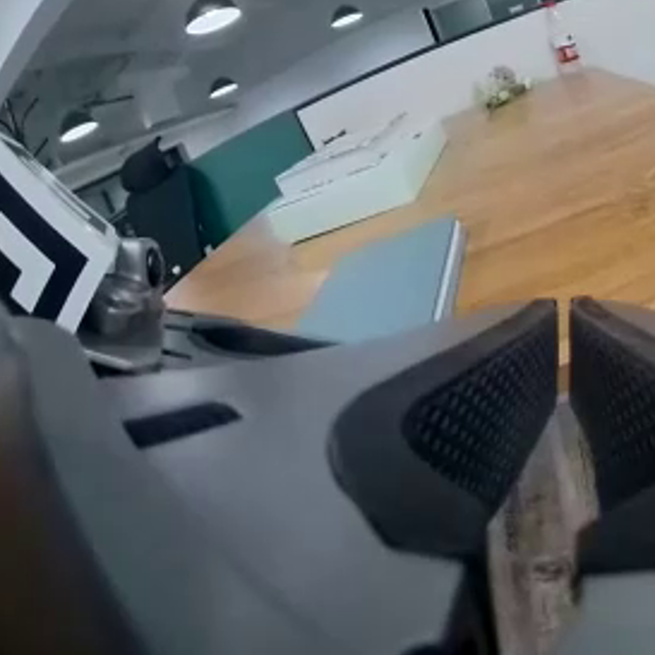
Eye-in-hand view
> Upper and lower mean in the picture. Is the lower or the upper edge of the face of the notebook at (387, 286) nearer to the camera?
lower
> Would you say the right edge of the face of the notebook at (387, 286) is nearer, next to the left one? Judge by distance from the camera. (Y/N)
Y
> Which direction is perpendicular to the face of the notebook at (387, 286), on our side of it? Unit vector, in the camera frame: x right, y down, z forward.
(-0.57, -0.69, -0.45)
